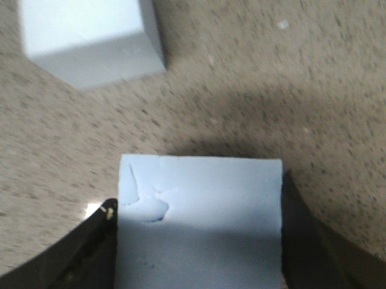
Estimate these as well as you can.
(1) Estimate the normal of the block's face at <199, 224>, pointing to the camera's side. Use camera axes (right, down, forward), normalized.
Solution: (0.00, -0.19, -0.98)
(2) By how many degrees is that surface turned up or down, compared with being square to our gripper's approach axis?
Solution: up by 33 degrees
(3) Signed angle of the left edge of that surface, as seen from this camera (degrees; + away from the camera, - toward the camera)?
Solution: -1
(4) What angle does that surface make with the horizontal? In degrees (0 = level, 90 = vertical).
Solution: 7 degrees
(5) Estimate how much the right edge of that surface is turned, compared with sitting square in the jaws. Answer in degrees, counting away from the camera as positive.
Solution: 1
